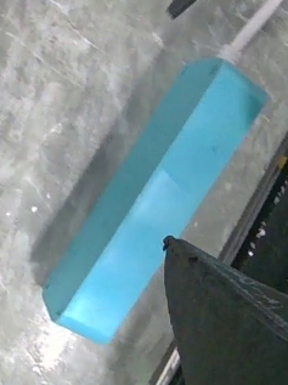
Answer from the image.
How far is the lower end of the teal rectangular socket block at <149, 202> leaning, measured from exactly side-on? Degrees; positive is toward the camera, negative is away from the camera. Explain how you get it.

Ends: lower <64, 328>; upper <238, 68>
Axis, upper to lower (right, down, forward): (-0.55, 0.84, -0.01)
Result: 0

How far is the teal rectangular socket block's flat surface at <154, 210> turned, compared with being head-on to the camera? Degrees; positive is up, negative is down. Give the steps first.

Normal (right, down, forward): (0.33, 0.19, -0.93)
Result: -14

